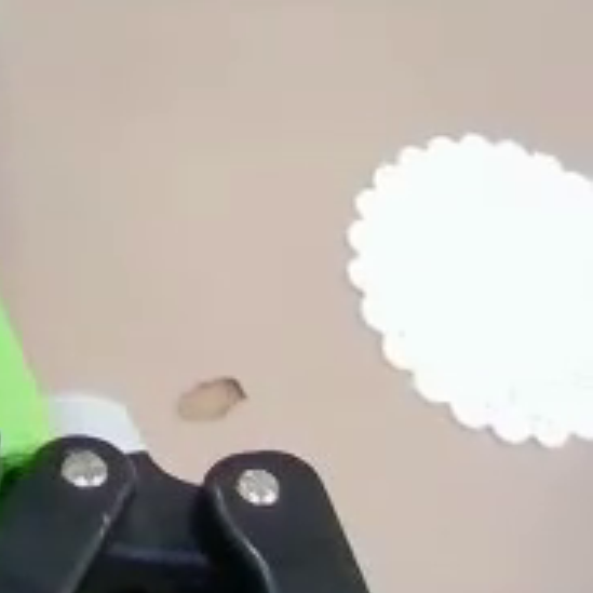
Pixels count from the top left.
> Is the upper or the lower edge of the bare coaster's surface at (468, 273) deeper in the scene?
Upper
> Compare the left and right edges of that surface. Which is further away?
Right
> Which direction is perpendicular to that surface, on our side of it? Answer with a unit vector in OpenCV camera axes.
[0.29, -0.60, -0.74]
